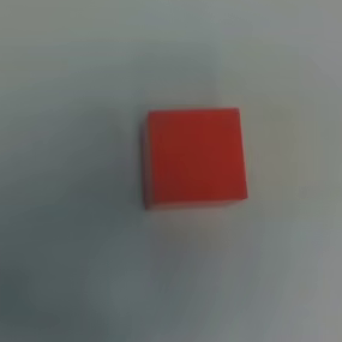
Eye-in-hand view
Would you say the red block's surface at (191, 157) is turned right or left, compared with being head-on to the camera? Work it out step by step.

Normal (right, down, forward): (0.12, -0.21, -0.97)
Result: right

